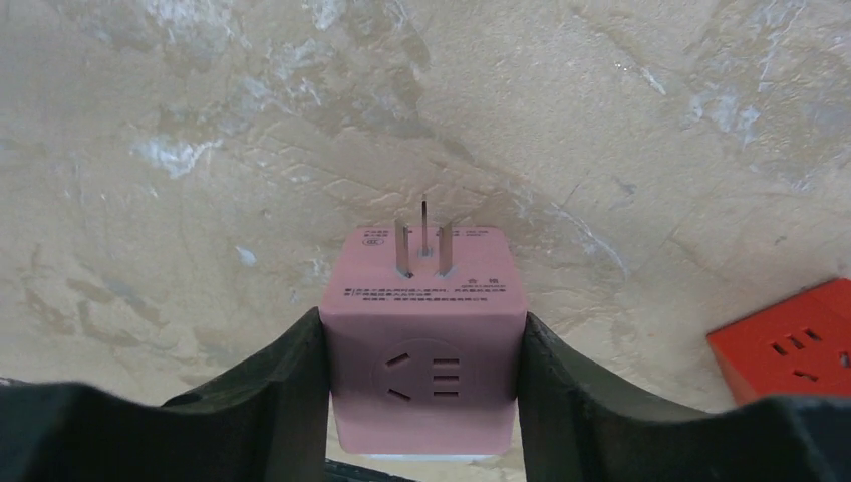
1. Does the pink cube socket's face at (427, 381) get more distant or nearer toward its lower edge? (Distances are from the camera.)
more distant
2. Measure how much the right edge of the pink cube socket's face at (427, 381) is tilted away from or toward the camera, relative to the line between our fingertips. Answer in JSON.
{"direction": "none", "degrees": 0}
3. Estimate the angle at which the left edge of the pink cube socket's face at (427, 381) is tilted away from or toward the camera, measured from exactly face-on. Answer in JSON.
{"direction": "away", "degrees": 1}
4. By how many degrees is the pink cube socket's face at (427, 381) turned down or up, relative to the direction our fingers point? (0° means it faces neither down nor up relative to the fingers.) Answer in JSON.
{"direction": "up", "degrees": 22}
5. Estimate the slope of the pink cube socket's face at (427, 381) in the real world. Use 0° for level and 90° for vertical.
1 degree
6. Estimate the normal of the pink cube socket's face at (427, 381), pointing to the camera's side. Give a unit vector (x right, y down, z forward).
[-0.02, 0.41, -0.91]
